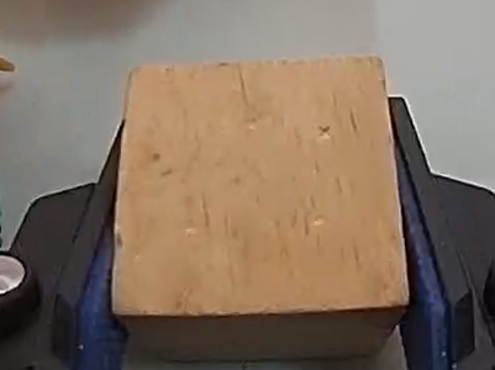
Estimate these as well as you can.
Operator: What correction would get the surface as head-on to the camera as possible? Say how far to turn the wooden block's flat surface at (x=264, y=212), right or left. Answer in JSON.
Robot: {"turn": "right", "degrees": 2}
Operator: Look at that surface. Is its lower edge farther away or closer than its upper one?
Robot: closer
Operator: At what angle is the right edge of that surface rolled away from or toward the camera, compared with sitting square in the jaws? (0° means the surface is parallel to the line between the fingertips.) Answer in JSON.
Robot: {"direction": "toward", "degrees": 2}
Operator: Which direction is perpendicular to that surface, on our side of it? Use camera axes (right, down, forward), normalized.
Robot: x=-0.05, y=-0.39, z=-0.92
